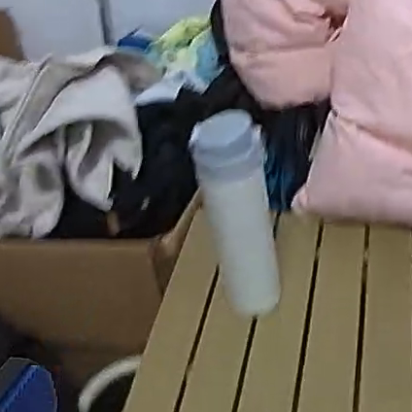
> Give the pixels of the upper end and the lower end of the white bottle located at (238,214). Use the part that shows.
(220,111) and (257,317)
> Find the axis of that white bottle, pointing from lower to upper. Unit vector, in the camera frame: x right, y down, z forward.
x=-0.17, y=-0.78, z=-0.60
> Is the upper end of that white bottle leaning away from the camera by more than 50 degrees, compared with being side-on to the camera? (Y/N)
N
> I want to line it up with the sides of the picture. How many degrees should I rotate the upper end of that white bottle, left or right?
Turn it right by 10 degrees
